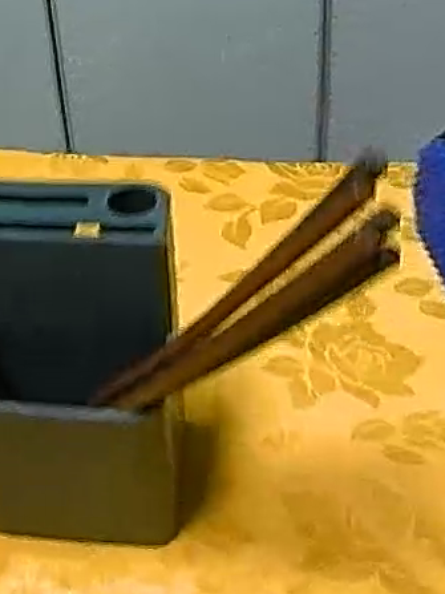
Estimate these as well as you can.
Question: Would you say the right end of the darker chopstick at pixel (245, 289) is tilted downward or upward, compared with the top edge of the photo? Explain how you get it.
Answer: Ends: right (388, 161); left (94, 406)
Result: upward

